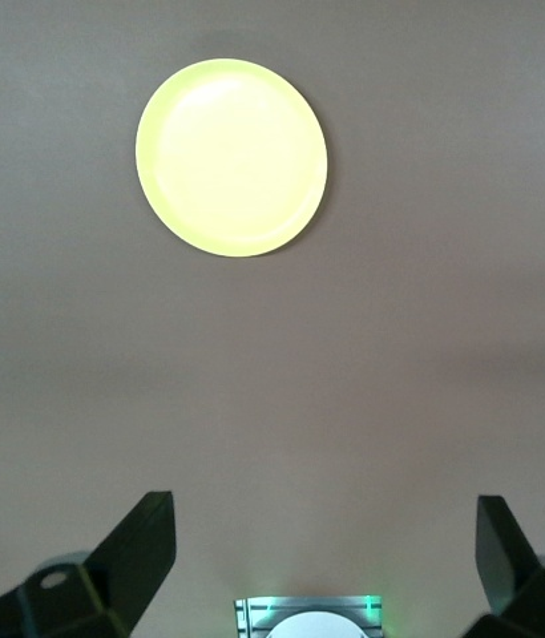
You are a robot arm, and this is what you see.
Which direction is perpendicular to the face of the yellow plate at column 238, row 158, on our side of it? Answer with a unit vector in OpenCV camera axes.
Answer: [-0.15, 0.30, -0.94]
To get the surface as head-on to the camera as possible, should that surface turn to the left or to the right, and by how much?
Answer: Turn it 12° right.
